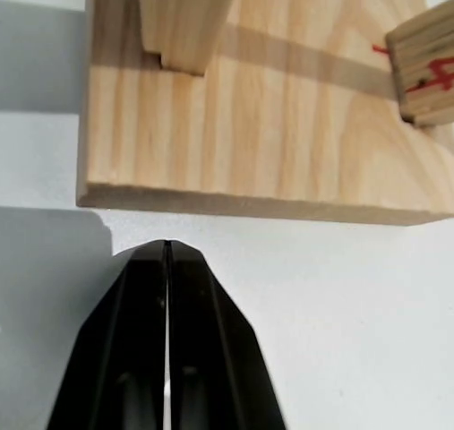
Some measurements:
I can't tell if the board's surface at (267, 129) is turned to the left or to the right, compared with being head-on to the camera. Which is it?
To the right
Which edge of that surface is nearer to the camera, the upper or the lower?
The lower edge
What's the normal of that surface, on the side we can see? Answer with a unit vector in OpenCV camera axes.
(0.48, -0.18, -0.86)
